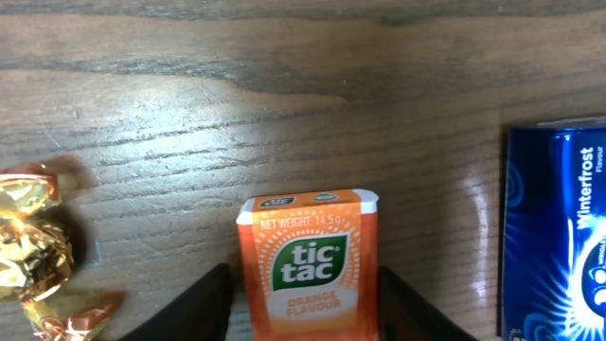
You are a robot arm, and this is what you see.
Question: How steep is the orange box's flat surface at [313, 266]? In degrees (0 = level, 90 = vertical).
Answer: 1 deg

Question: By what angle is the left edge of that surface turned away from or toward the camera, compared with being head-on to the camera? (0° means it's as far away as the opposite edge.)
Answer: toward by 7 deg

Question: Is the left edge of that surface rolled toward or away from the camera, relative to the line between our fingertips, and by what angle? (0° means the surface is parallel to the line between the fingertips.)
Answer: toward by 7 deg

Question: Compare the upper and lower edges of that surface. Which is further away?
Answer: lower

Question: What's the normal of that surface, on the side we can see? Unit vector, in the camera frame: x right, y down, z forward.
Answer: (0.08, 0.16, -0.98)

